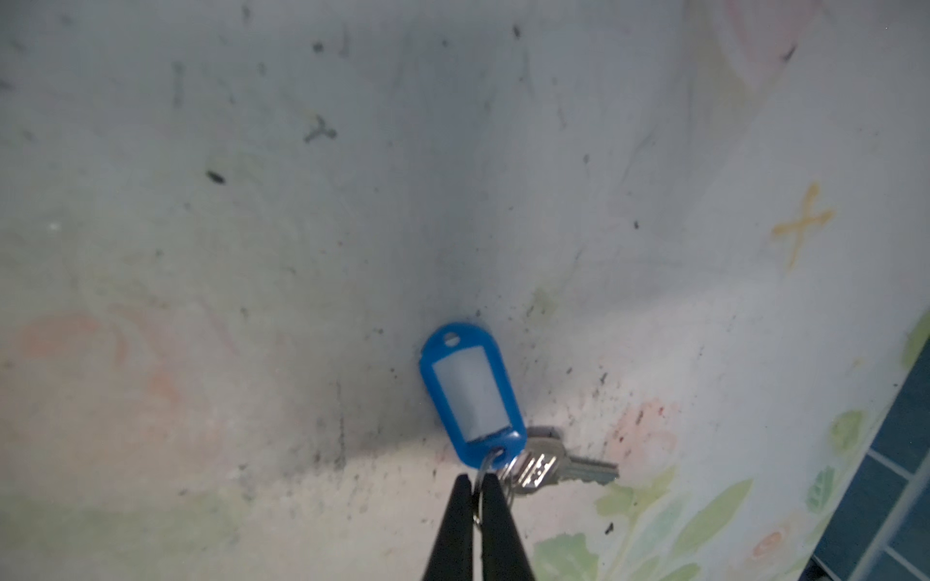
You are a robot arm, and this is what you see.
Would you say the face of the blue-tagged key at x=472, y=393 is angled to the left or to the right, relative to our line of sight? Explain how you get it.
Normal (right, down, forward): x=0.23, y=0.28, z=-0.93
Result: right
